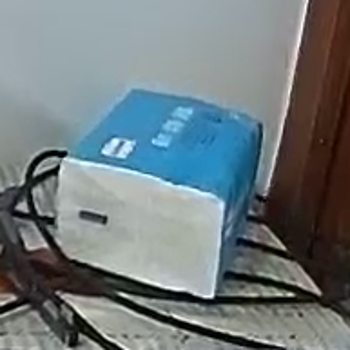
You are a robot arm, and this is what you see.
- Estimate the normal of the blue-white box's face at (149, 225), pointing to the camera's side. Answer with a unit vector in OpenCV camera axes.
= [-0.19, 0.25, -0.95]
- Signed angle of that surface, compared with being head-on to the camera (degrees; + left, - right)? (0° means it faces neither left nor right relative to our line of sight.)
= 13
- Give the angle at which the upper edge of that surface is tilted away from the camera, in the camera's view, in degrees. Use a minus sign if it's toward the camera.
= -17
